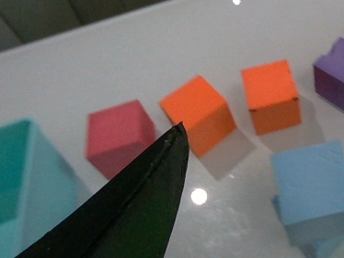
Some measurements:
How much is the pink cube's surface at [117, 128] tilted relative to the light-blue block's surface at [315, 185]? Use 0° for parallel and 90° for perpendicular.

4 degrees

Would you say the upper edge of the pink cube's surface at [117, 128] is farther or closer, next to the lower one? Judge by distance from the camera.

Farther

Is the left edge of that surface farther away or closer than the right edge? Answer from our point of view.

Farther away

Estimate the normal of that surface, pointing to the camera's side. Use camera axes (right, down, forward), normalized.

(-0.30, -0.50, -0.81)

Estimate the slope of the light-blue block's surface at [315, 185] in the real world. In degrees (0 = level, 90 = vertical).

3 degrees

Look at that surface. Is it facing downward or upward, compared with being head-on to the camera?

Upward

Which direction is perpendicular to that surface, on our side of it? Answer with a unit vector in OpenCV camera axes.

(-0.36, -0.50, -0.79)

